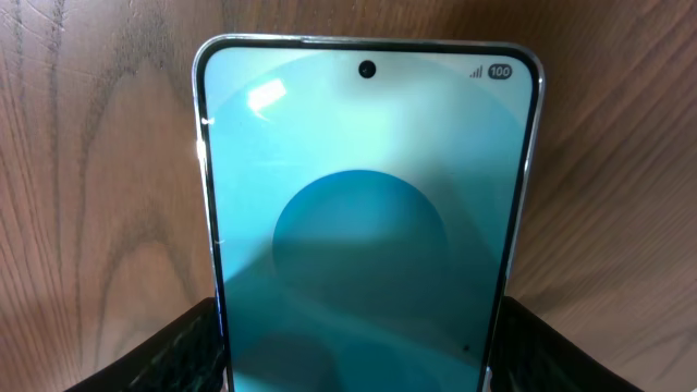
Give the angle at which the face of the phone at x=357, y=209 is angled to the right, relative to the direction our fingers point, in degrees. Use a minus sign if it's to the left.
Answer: -1
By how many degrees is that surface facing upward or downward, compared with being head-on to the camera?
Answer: 20 degrees downward
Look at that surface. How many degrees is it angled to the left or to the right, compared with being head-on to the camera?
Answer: 0 degrees
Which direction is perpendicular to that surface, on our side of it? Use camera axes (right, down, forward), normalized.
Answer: (-0.02, 0.31, -0.95)
